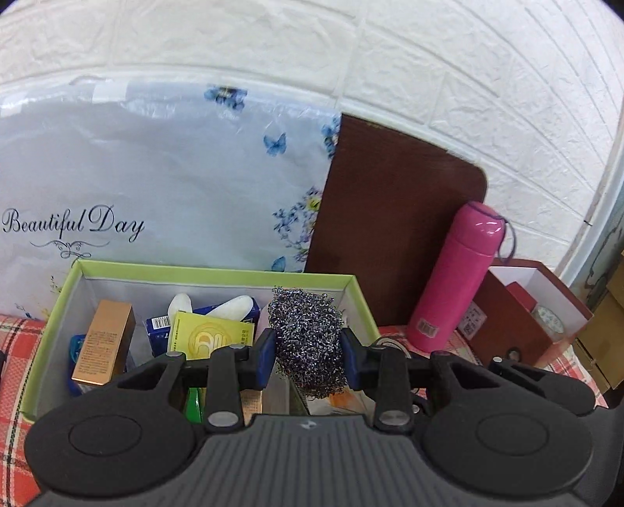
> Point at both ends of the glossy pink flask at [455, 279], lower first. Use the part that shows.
[418, 350] and [486, 205]
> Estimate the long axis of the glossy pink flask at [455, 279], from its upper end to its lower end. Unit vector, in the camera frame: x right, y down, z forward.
[-0.18, 0.87, 0.46]
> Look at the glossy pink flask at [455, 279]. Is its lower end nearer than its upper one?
no
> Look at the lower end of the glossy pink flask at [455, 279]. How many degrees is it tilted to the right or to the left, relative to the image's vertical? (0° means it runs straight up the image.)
left by 25 deg
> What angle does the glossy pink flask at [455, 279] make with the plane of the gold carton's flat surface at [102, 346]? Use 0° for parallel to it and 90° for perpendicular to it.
83 deg
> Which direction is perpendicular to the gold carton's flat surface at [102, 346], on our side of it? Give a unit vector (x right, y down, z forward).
[0.25, -0.81, -0.53]
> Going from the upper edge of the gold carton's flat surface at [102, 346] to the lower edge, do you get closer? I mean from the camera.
yes
